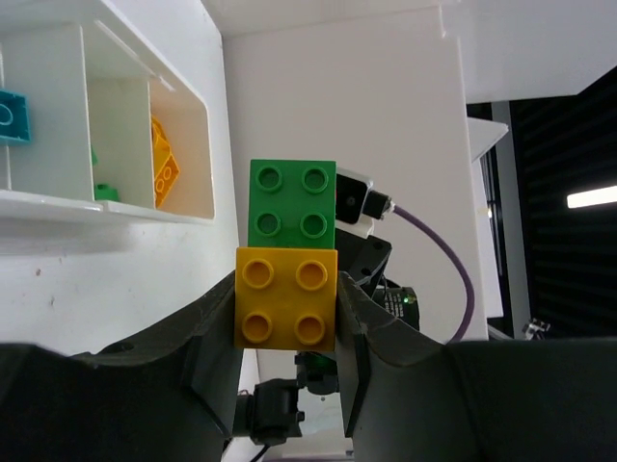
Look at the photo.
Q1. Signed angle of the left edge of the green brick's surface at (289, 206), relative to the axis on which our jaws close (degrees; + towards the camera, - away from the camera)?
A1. 0

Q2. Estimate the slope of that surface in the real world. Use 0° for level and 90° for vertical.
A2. 85 degrees

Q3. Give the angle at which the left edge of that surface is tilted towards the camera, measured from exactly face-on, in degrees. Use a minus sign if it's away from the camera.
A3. -4

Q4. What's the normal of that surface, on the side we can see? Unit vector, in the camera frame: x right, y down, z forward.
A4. x=-0.01, y=-0.07, z=-1.00

